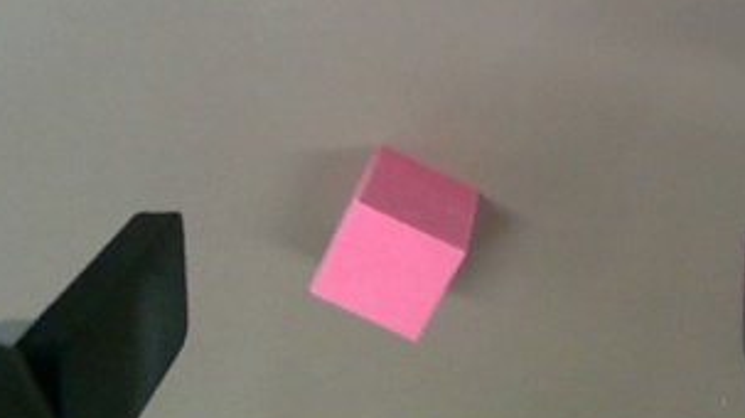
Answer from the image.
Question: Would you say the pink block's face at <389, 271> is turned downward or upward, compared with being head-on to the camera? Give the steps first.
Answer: Normal (right, down, forward): [-0.19, 0.52, -0.83]
Result: Downward.

